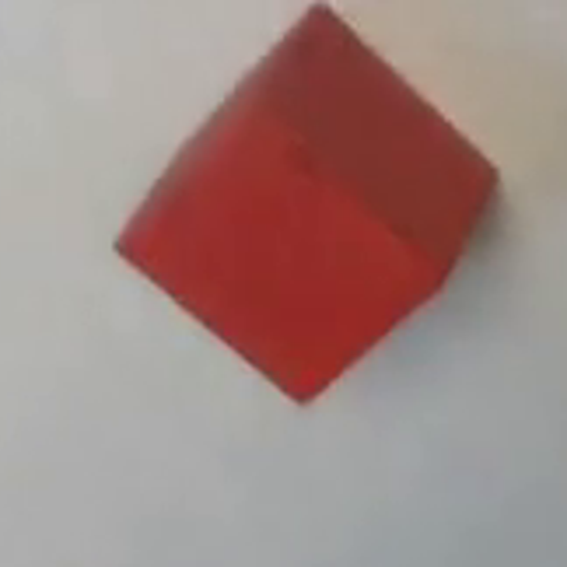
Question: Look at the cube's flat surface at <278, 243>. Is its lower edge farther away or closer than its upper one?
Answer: farther away

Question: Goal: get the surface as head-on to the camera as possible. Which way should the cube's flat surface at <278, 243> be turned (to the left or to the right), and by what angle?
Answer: turn it 19° to the right

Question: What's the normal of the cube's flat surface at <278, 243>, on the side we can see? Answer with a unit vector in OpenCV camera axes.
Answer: x=-0.28, y=0.51, z=-0.81

